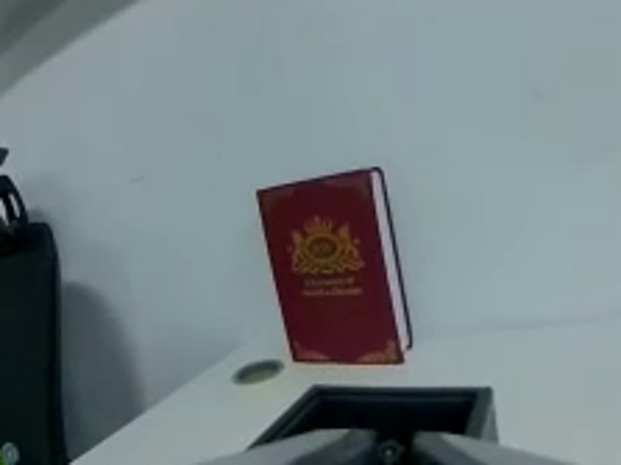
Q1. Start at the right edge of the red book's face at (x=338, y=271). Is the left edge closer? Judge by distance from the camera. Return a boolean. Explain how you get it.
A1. Normal (right, down, forward): (-0.54, 0.16, -0.83)
Result: false

